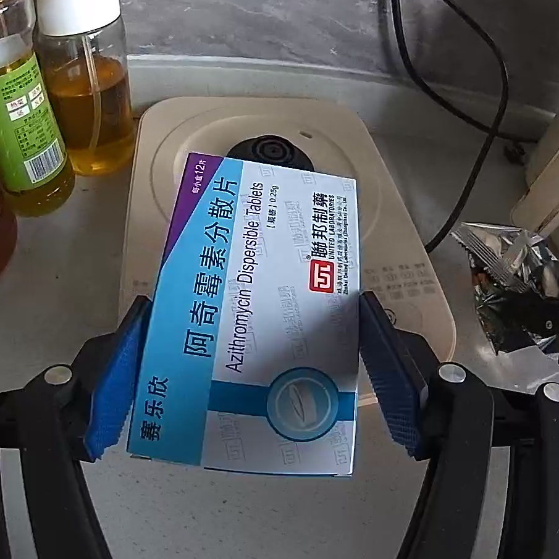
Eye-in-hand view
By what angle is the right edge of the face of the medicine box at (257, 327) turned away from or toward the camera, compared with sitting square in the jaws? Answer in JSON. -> {"direction": "away", "degrees": 7}
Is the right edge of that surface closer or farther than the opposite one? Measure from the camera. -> Farther
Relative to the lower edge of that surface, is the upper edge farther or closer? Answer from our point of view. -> Farther
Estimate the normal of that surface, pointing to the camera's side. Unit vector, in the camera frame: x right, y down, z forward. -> x=0.20, y=-0.35, z=-0.91
